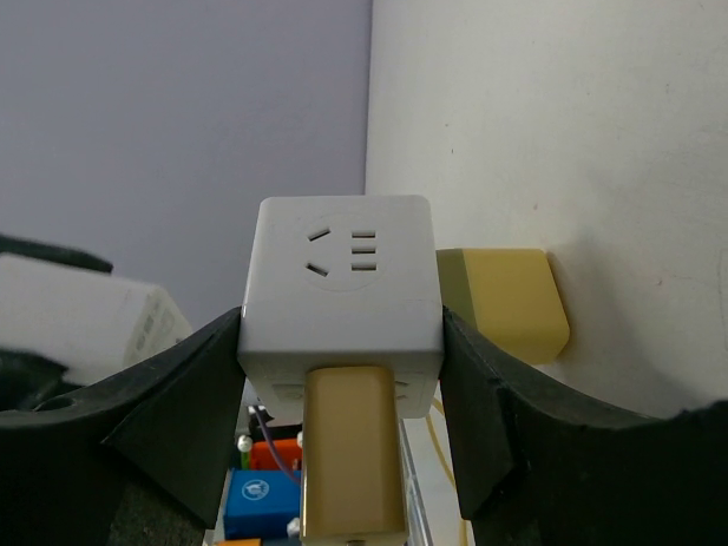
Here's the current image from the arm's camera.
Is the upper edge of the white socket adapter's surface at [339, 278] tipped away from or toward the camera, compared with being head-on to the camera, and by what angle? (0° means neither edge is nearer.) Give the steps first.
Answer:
Normal (right, down, forward): [0.02, -0.56, -0.83]
Result: 34° away from the camera
